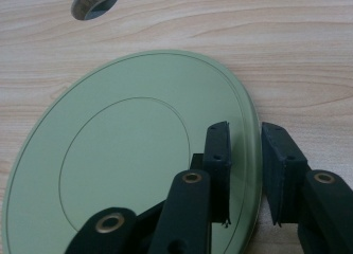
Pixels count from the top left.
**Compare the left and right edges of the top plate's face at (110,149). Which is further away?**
Left.

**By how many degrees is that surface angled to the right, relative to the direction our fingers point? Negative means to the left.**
-16

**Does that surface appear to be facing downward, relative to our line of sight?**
No.

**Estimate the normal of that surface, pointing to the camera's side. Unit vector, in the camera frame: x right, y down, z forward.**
[-0.38, -0.39, -0.84]

